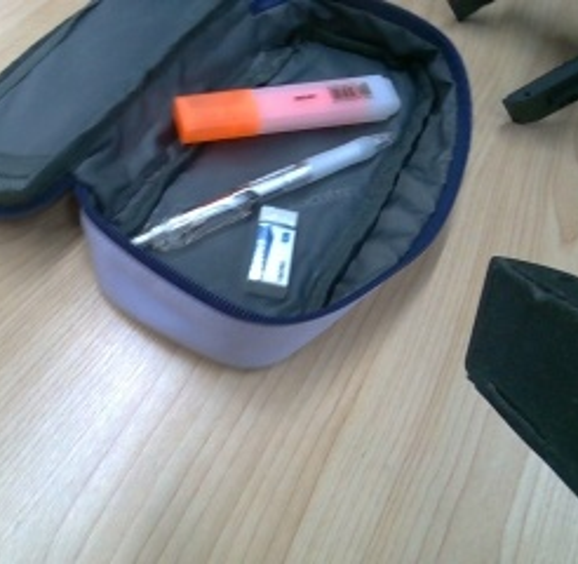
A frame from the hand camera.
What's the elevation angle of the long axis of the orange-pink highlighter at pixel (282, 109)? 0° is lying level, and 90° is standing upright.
3°

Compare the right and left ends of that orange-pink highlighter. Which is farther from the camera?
right

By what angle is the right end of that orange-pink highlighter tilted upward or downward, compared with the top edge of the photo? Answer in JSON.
{"direction": "up", "degrees": 7}

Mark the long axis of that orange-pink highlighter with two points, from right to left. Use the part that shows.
(398, 95) and (175, 121)

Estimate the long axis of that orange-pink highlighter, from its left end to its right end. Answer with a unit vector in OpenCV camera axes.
(0.92, -0.17, 0.35)

